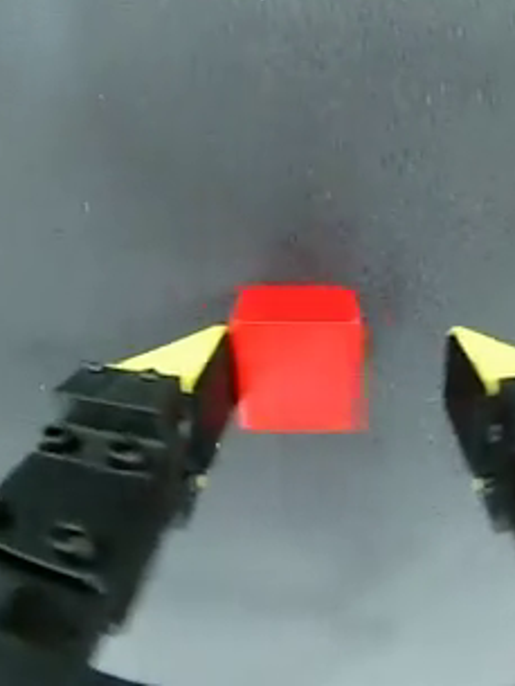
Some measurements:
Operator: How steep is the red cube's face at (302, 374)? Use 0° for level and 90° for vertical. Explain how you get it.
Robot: Normal (right, down, forward): [-0.07, 0.44, -0.89]
Up: [-0.17, 0.39, -0.91]
Result: 6 deg
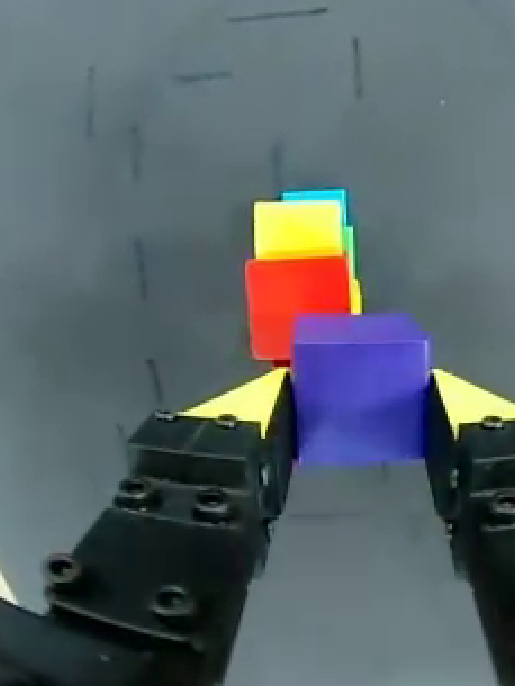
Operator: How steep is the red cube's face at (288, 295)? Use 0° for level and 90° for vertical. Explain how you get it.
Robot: Normal (right, down, forward): [-0.15, 0.26, -0.95]
Up: [-0.18, 0.27, -0.95]
Result: 2 deg
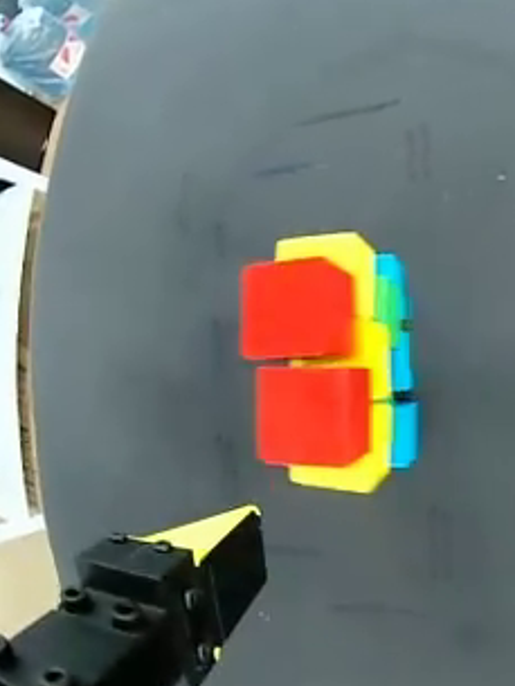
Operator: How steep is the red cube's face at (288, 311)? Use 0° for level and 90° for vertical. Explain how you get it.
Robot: Normal (right, down, forward): [-0.45, -0.07, -0.89]
Up: [-0.48, -0.06, -0.87]
Result: 2 deg
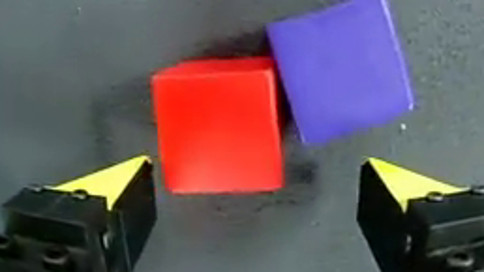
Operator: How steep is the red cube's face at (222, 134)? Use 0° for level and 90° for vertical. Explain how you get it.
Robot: Normal (right, down, forward): [-0.06, 0.32, -0.94]
Up: [-0.07, 0.29, -0.95]
Result: 2 deg
